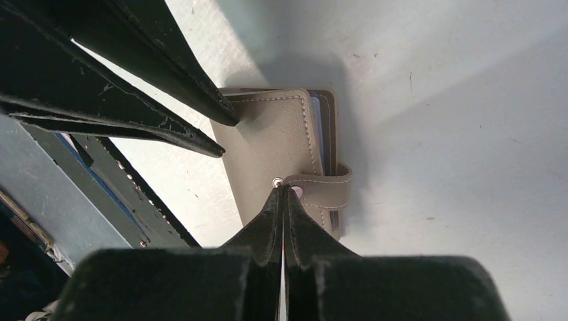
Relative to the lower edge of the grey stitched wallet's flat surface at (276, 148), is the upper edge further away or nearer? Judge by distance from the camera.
Nearer

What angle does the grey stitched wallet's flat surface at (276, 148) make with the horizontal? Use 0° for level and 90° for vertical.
2 degrees

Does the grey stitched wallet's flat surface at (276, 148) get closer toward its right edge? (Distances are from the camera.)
Yep

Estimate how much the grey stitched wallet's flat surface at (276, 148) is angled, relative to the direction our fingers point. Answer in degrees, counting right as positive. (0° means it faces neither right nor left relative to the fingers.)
-28

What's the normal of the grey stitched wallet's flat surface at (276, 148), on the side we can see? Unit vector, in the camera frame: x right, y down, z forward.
x=-0.46, y=0.51, z=-0.72

